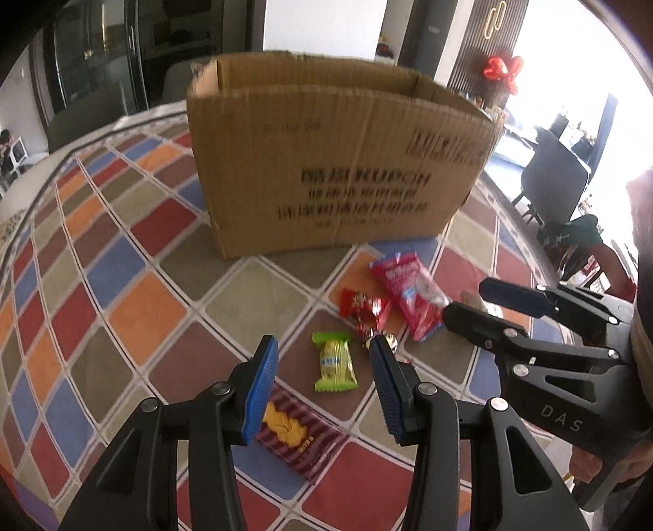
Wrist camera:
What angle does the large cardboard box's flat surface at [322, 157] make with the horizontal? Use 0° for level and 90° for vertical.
88 deg.
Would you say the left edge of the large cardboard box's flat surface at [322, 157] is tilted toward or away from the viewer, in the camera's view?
Toward the viewer.
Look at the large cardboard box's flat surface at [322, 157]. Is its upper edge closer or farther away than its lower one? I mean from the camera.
Closer.
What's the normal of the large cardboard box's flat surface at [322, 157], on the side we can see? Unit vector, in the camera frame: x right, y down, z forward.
[0.22, 0.84, -0.50]
